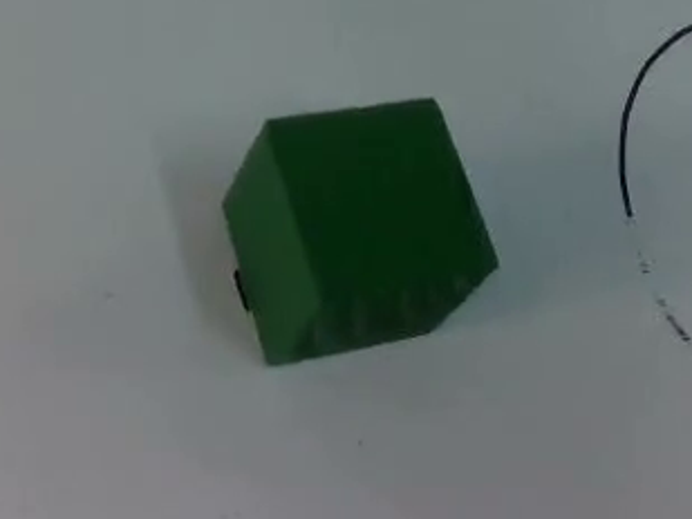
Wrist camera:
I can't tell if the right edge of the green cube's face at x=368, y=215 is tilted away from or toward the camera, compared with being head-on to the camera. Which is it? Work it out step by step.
Normal (right, down, forward): [0.26, -0.40, -0.88]
Result: away
